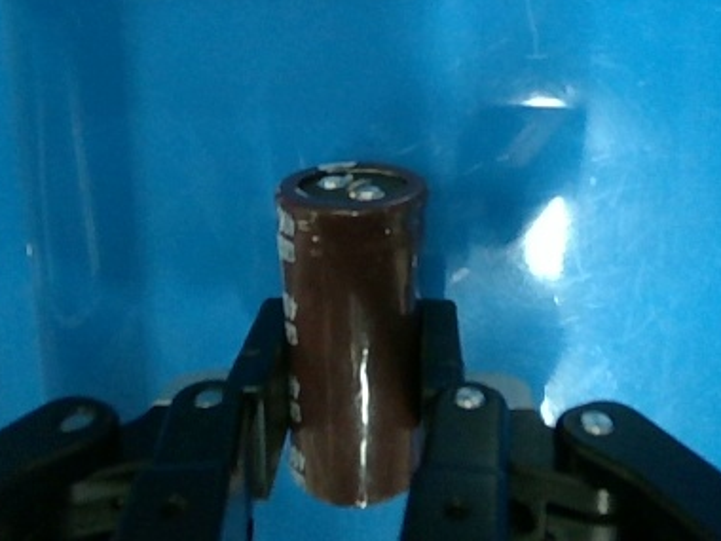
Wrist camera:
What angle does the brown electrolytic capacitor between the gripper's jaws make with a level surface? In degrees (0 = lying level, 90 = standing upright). 5 degrees
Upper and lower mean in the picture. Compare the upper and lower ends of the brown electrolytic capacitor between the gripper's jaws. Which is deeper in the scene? the lower end
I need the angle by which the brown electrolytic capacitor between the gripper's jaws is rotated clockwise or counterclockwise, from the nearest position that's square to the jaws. 1 degree counterclockwise
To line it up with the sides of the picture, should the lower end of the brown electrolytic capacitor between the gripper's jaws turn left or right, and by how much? turn it 2 degrees left
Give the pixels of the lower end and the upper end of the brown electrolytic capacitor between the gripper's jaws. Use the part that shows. (357, 506) and (343, 164)
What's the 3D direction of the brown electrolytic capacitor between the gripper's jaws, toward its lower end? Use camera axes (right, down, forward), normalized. [0.04, 0.93, 0.36]
